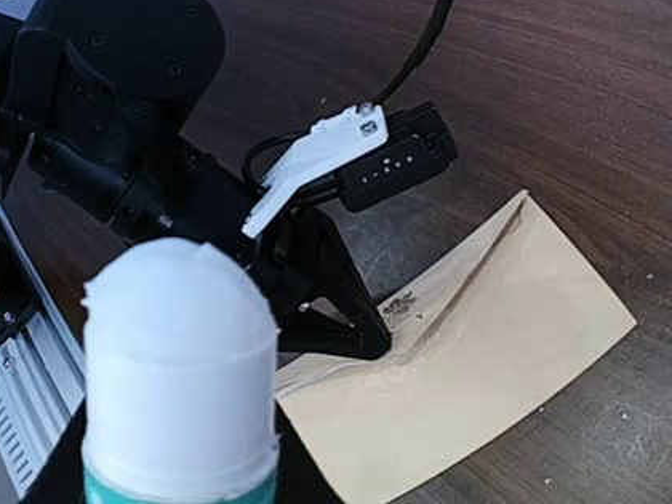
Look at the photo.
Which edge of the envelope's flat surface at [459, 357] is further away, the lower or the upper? Upper.
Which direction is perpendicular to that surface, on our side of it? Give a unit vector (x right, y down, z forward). [-0.37, -0.37, -0.85]
